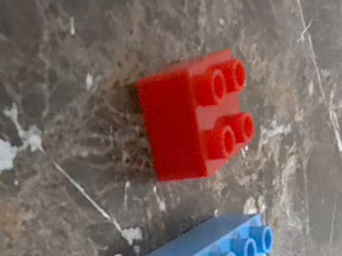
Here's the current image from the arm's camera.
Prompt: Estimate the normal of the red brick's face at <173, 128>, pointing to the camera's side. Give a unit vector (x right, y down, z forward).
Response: x=-0.48, y=0.26, z=-0.84

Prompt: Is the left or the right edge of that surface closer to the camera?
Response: the right edge

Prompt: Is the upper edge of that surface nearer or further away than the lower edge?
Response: nearer

